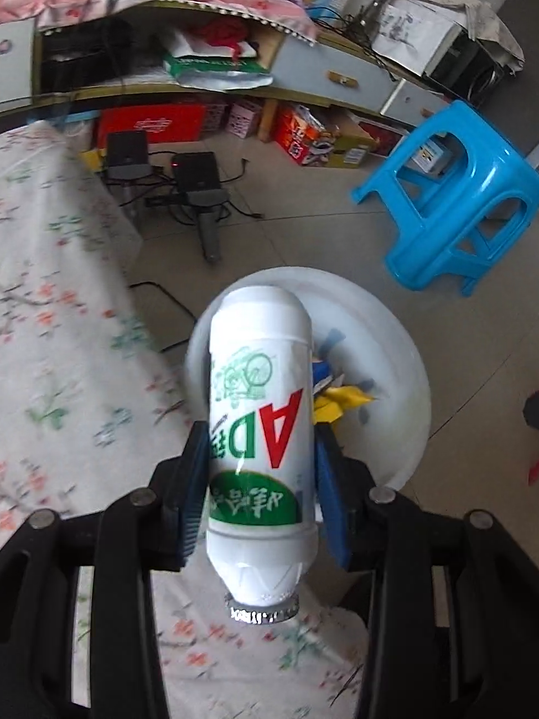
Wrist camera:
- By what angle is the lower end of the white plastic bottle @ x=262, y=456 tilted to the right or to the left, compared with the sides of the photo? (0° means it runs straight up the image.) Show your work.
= Ends: lower x=261, y=623; upper x=261, y=285
Result: 0°.
